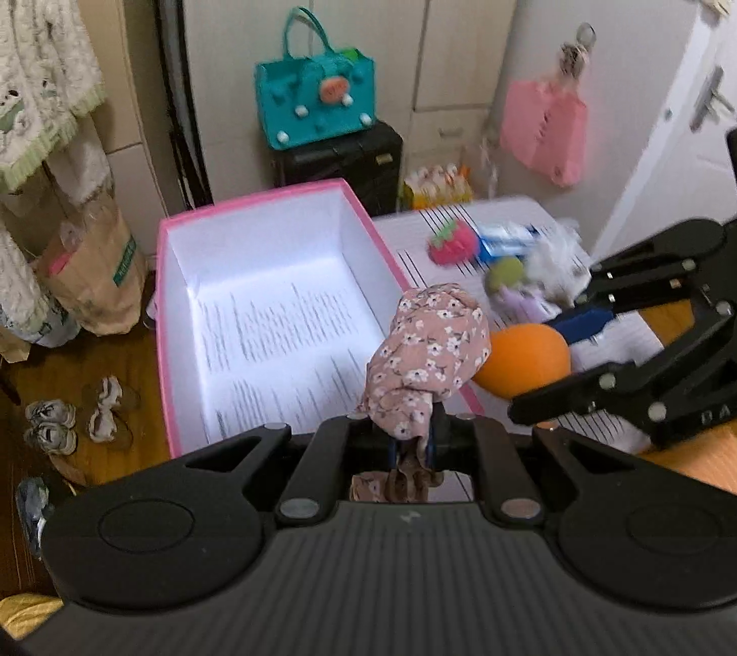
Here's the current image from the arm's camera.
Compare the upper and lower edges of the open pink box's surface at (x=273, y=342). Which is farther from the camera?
The upper edge

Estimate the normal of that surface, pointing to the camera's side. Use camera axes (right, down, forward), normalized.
x=0.06, y=-0.58, z=-0.81

